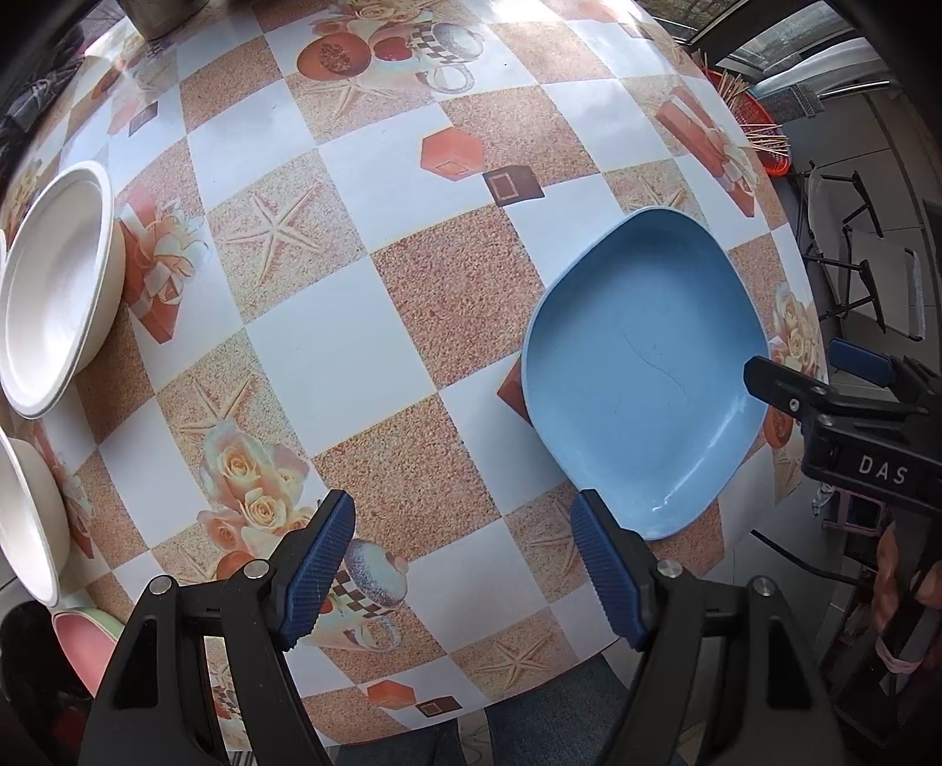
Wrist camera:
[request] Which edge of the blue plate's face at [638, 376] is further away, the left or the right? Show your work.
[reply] Normal (right, down, forward): (0.16, 0.06, -0.99)
Result: the right edge
